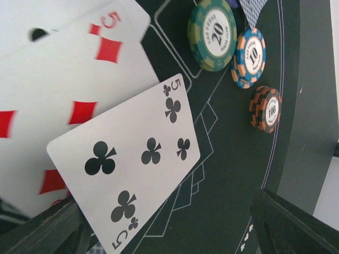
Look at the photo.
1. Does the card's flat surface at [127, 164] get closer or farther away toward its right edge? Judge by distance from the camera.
Farther away.
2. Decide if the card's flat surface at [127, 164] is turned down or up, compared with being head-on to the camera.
Down.
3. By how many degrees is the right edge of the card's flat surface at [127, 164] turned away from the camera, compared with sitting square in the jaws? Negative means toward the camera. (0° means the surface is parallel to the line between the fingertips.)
50
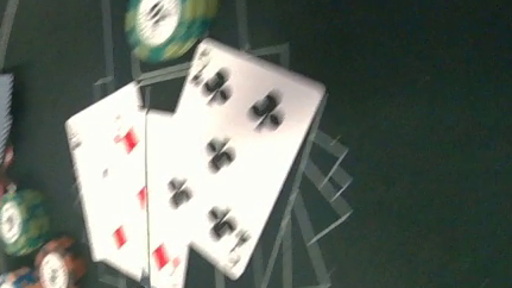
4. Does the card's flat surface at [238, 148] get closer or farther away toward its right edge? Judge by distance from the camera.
Closer.
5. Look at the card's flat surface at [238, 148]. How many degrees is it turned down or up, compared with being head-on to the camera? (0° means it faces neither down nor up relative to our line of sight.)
Down by 2°.
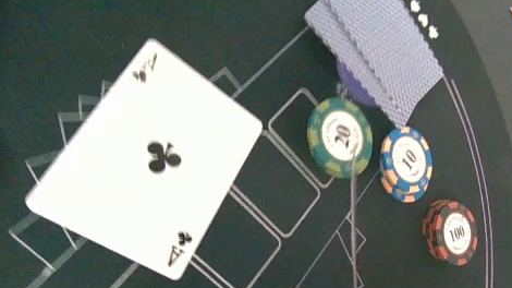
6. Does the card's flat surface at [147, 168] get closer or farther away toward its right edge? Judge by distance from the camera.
Farther away.
